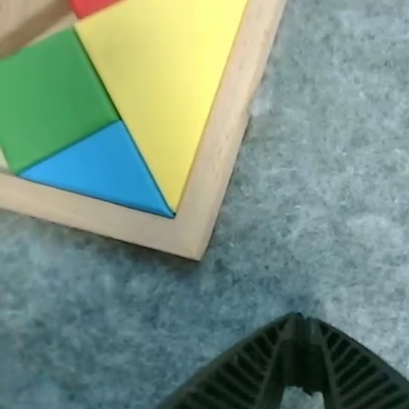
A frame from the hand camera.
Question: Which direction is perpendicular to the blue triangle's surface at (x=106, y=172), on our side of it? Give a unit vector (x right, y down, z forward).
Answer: [-0.25, -0.24, -0.94]

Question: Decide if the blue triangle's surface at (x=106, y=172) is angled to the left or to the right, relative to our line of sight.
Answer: left

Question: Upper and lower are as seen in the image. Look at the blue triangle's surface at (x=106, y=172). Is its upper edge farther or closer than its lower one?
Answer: farther

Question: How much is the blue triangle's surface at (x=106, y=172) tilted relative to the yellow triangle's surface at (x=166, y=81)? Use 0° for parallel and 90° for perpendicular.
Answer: 2°

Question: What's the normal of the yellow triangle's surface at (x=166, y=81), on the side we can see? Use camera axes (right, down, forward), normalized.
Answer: [-0.22, -0.22, -0.95]

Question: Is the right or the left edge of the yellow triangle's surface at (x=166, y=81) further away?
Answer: left

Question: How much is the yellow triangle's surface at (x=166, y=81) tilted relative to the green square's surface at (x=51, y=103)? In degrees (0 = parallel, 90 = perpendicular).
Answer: 2°

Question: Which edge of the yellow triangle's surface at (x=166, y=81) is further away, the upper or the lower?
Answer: upper

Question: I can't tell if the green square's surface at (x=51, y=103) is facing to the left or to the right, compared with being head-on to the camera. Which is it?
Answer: left

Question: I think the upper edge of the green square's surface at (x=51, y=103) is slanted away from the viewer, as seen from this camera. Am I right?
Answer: yes

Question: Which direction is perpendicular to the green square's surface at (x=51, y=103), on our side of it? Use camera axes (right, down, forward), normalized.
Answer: [-0.24, -0.22, -0.94]

